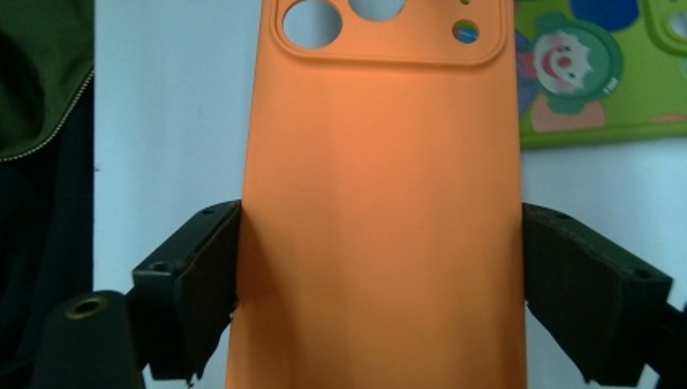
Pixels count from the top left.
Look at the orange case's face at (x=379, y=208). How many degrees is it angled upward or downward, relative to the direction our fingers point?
Upward by 28 degrees
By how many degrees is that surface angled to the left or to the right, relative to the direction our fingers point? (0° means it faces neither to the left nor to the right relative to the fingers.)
To the left by 1 degree
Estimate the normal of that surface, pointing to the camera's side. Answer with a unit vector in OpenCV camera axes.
(-0.01, -0.17, -0.99)
